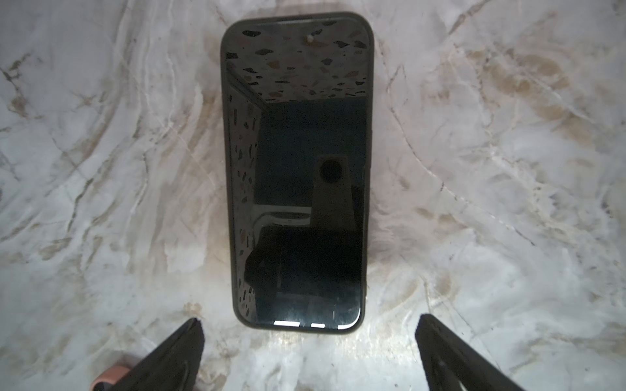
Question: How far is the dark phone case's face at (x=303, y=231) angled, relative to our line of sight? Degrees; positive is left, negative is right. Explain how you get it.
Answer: Normal (right, down, forward): (-0.02, 0.03, -1.00)
Result: 4

